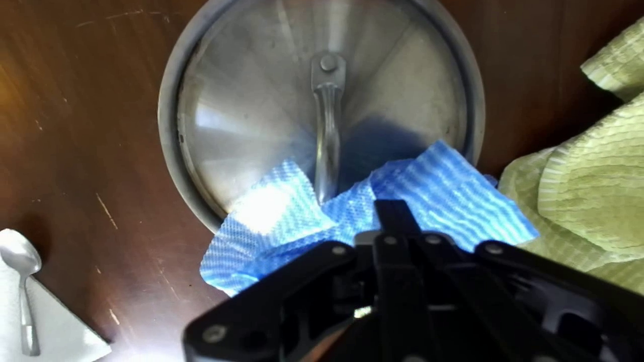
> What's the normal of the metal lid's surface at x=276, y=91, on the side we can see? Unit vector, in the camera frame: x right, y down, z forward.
[-0.06, 0.36, -0.93]
